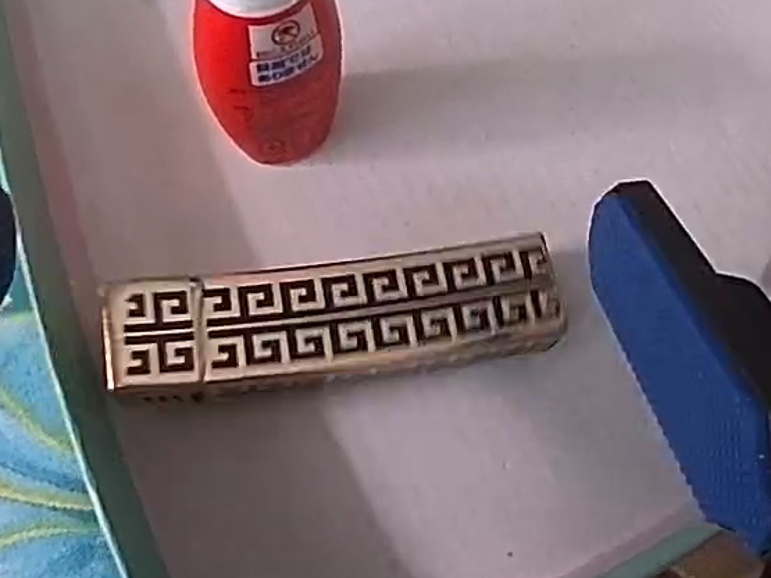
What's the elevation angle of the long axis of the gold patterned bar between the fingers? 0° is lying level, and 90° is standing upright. 4 degrees
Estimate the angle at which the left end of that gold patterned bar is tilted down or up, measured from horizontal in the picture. 8 degrees down
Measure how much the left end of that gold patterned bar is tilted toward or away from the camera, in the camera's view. 7 degrees toward
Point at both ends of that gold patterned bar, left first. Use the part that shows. (x=101, y=348) and (x=559, y=284)
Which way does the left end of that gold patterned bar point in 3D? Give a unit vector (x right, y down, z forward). [-0.97, 0.15, -0.18]
